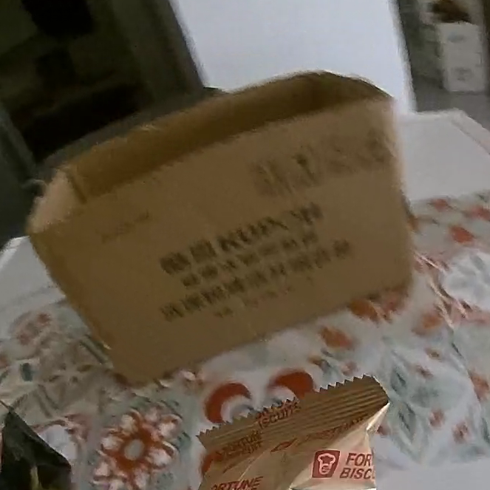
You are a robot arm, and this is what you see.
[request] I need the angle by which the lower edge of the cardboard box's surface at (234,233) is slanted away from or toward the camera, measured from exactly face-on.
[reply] away from the camera by 28°
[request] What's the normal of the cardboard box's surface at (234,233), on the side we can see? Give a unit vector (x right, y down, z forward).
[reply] x=0.18, y=0.48, z=-0.86
